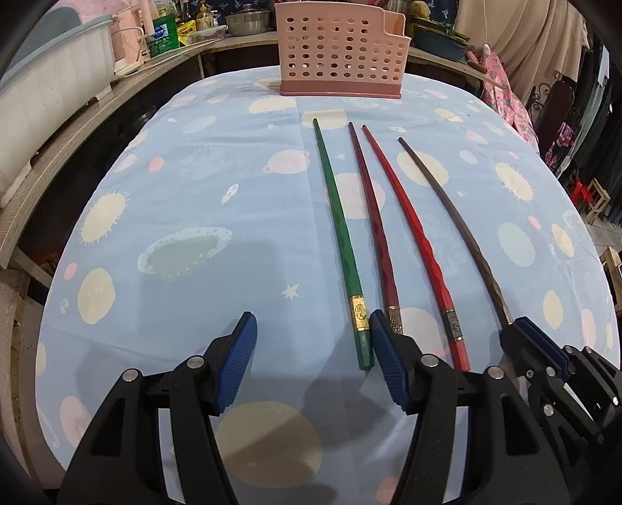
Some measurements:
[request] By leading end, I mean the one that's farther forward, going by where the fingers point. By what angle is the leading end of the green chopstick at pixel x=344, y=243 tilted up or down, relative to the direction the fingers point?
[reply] 42° up.
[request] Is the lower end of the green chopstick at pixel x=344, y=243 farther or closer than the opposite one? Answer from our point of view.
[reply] Closer.
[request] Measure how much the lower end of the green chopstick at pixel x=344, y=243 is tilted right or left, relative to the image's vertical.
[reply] 12° right.
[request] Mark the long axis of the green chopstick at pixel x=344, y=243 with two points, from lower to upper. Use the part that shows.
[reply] x=368, y=370 and x=314, y=118
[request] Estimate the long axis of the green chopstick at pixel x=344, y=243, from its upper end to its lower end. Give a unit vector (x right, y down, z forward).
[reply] (0.10, 0.84, -0.53)
